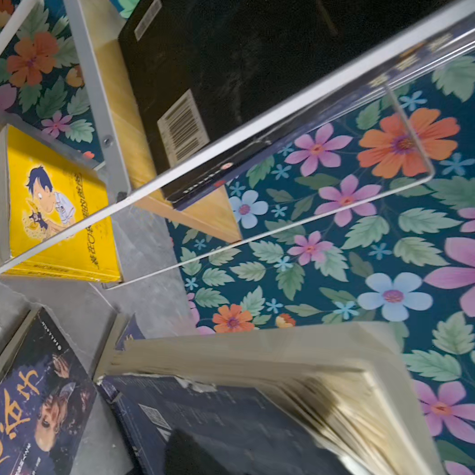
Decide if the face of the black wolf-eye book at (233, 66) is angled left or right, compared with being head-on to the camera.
left

